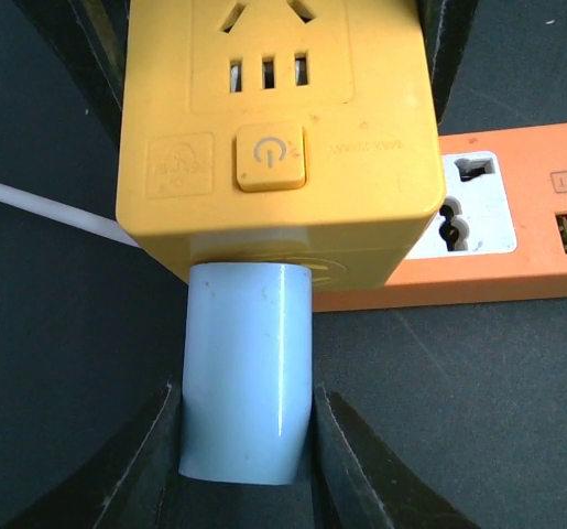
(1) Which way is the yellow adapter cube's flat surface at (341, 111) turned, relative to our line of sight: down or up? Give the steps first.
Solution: Normal (right, down, forward): x=-0.06, y=-0.26, z=-0.96
Result: up
